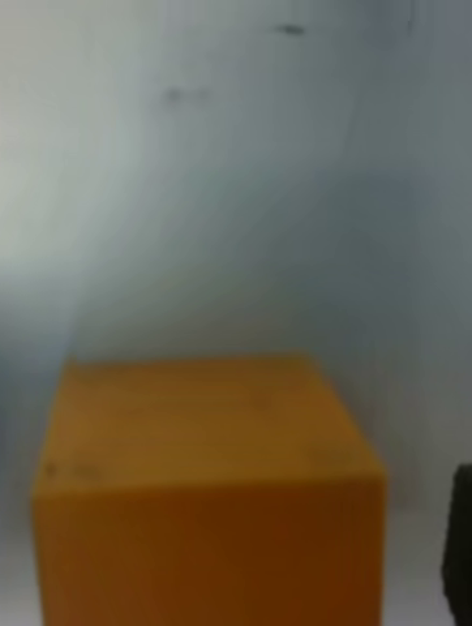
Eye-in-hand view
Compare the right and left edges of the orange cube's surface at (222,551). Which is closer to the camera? left
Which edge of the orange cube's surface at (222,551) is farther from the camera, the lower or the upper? lower
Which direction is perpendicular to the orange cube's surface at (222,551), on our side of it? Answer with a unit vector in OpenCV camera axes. [0.16, 0.25, -0.95]
